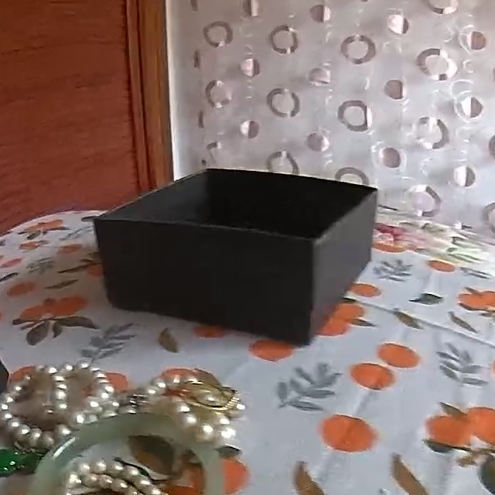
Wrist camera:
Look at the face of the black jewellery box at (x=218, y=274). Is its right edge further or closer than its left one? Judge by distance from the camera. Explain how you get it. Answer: Normal (right, down, forward): x=-0.43, y=0.34, z=-0.83
Result: Closer
